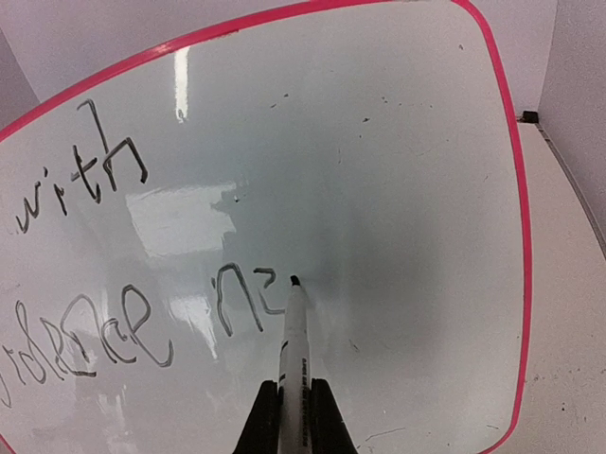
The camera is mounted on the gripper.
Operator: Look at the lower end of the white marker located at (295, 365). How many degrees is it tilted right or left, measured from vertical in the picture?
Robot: Left by 1°.
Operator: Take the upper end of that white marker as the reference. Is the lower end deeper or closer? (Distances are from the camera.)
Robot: Closer.
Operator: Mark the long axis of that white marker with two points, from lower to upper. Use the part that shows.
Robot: (294, 453) and (296, 276)
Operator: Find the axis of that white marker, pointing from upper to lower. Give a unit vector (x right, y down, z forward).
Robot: [0.01, 0.37, -0.93]
